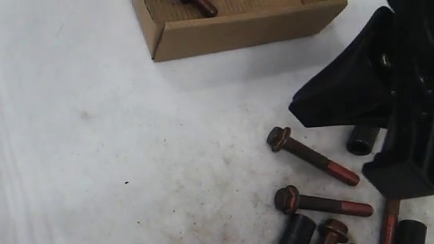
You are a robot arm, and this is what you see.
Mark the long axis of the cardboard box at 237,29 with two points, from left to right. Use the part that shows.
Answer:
137,40 and 346,17
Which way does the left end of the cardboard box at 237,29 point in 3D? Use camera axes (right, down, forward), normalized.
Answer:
[-0.90, 0.16, -0.40]
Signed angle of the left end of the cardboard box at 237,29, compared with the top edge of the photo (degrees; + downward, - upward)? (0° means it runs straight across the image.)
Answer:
6
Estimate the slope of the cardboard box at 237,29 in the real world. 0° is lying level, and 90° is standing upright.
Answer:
1°
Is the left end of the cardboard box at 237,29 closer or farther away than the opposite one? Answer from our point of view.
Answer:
closer
